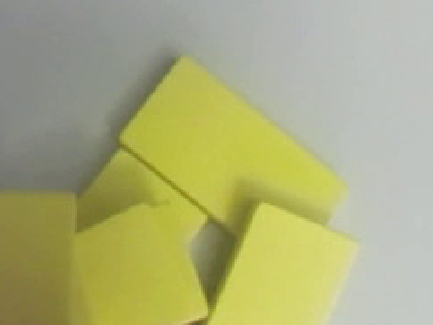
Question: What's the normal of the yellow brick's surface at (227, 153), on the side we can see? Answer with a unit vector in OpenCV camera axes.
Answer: x=0.18, y=-0.13, z=-0.98

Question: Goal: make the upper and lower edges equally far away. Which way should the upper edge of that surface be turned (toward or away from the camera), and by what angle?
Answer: Turn it toward the camera by 8°.

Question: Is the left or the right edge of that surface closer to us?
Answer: The left edge.

